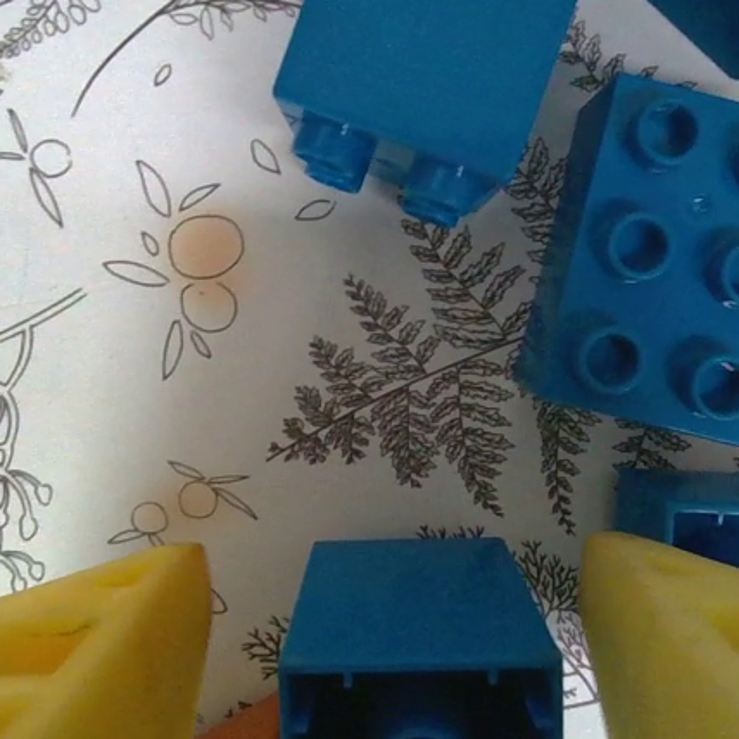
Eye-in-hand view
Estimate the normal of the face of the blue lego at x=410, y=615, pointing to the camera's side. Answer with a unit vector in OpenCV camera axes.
x=-0.04, y=-1.00, z=-0.08

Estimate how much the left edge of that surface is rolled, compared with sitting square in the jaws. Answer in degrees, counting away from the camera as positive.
1

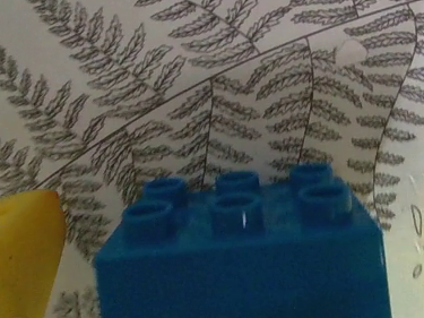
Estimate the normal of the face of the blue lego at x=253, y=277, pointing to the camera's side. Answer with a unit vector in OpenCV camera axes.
x=-0.06, y=0.24, z=-0.97

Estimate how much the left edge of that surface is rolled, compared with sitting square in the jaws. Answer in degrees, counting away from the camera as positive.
0

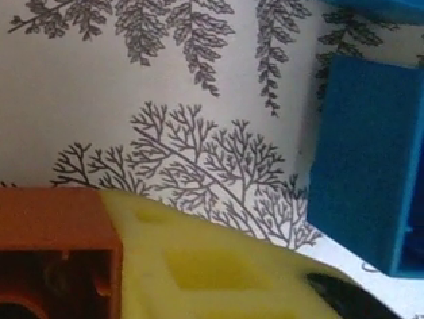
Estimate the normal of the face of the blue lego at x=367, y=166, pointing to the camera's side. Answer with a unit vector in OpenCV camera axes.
x=-0.88, y=-0.04, z=-0.48

